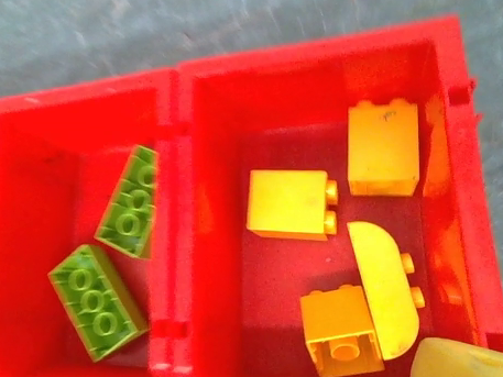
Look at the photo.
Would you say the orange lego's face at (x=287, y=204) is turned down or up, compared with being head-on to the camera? Up
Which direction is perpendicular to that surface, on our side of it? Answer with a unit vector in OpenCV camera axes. (-0.21, -0.19, -0.96)
